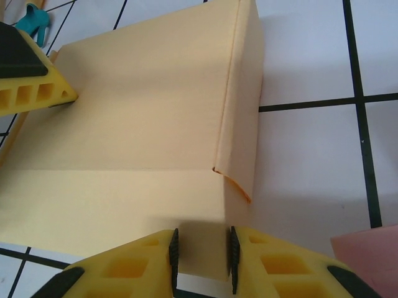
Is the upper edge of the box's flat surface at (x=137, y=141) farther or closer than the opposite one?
farther
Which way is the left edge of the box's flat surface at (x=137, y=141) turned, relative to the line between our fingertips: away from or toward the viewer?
away
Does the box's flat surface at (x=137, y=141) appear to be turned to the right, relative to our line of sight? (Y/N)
N
